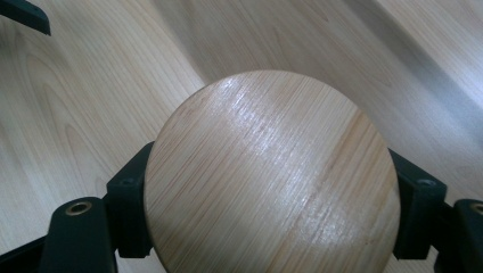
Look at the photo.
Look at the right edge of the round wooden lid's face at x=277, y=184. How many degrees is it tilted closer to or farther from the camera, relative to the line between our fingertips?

farther from the camera by 2°

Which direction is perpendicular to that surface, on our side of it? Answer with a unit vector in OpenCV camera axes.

[0.05, -0.30, -0.95]

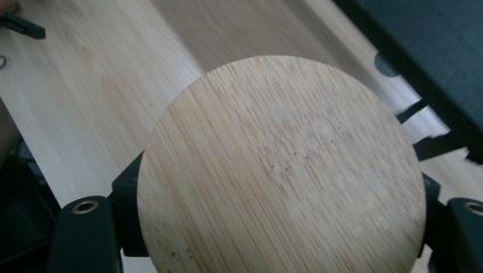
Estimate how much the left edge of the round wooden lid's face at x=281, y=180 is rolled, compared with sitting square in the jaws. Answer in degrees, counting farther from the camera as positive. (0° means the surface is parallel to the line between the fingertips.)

1

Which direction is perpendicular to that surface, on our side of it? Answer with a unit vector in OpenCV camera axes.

[-0.01, -0.17, -0.99]

